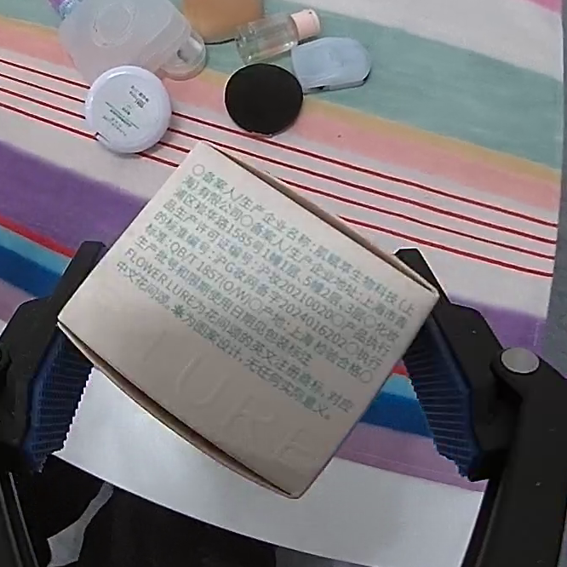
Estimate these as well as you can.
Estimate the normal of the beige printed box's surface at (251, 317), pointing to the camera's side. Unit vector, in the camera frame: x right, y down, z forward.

[0.03, -0.11, -0.99]

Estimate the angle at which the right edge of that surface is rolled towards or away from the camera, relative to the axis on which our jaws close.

2° towards.

